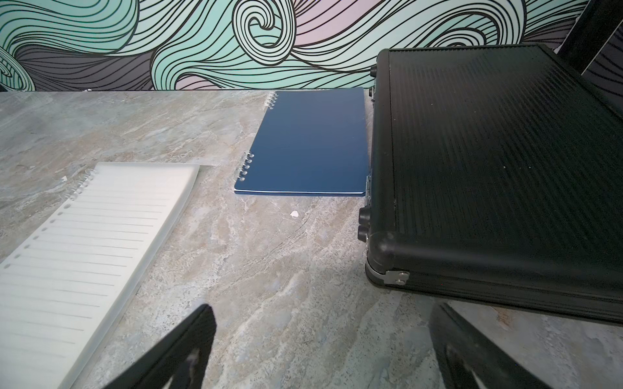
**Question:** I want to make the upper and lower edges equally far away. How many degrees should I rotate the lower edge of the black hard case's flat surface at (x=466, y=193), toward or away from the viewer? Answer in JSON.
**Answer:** {"turn": "away", "degrees": 40}

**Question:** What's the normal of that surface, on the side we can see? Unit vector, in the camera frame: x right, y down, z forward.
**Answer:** x=-0.12, y=-0.59, z=-0.80

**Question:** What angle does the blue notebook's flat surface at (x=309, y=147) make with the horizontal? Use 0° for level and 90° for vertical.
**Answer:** 1°

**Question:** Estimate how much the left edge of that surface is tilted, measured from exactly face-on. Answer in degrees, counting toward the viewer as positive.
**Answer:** -7

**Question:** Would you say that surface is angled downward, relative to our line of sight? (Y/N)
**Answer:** N

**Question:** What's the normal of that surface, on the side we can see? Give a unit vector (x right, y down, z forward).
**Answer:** x=-0.07, y=-0.66, z=-0.75

